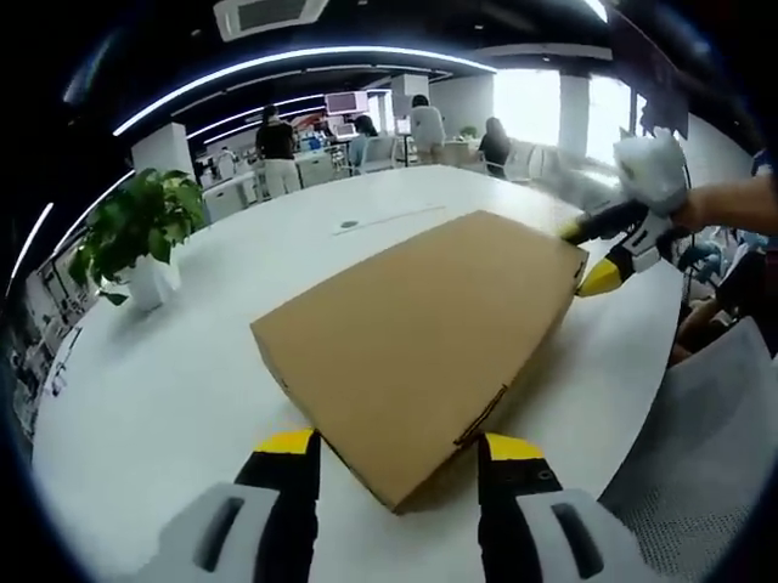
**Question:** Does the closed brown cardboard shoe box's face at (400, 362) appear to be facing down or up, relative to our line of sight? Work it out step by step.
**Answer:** Normal (right, down, forward): (-0.07, -0.77, -0.63)
Result: Up

